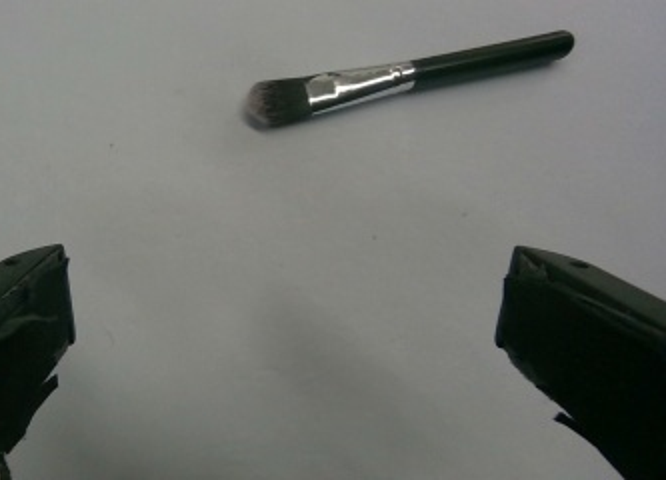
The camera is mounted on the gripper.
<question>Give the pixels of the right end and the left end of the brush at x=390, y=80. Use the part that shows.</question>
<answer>x=572, y=44 and x=246, y=108</answer>
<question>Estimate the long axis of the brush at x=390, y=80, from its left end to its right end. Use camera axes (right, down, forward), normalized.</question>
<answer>x=0.94, y=-0.22, z=0.27</answer>
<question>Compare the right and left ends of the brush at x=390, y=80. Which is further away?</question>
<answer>The right end.</answer>
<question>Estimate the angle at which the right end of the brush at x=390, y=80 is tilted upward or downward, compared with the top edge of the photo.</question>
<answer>Upward by 11°.</answer>
